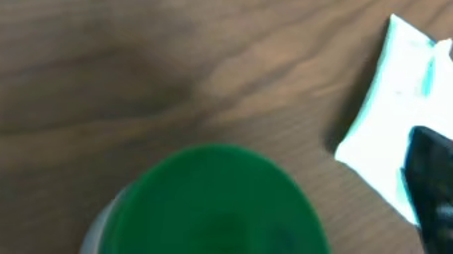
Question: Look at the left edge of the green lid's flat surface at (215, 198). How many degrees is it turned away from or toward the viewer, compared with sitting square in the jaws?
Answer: 18 degrees toward.

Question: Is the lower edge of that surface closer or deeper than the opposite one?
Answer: Closer.

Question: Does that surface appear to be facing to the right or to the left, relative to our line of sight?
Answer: Right.

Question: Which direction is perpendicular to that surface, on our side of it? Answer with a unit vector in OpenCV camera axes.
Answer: x=0.38, y=-0.30, z=-0.88

